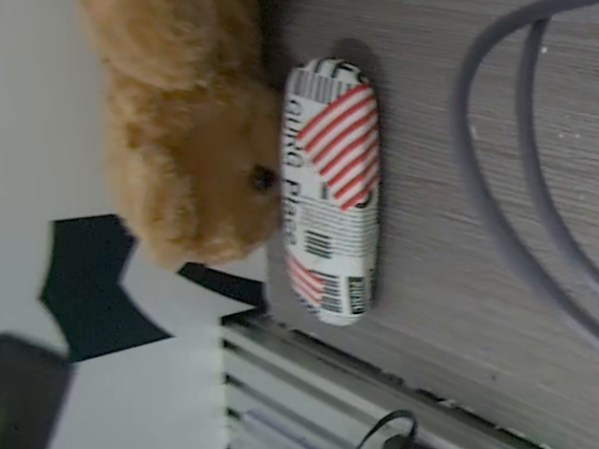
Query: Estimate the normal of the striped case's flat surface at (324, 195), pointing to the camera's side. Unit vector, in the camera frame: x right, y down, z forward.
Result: x=-0.69, y=0.30, z=-0.66
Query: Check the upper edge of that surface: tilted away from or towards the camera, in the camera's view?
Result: Towards
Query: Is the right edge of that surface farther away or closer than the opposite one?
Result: Closer
